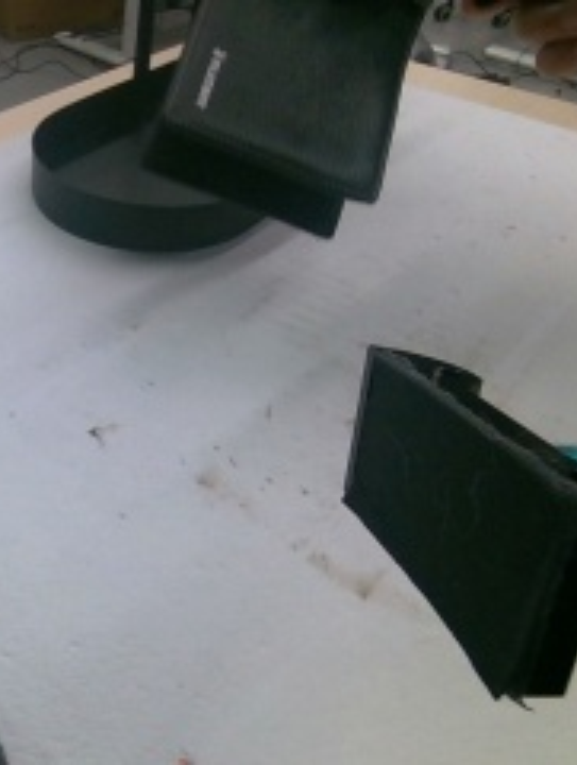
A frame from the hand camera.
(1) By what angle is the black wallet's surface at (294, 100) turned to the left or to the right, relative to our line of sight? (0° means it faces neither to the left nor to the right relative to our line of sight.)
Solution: Right by 17°.
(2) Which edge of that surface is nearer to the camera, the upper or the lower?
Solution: Lower.
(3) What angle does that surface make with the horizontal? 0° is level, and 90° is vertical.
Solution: 40°.
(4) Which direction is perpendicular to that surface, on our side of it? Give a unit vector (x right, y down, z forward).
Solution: (0.28, -0.13, -0.95)
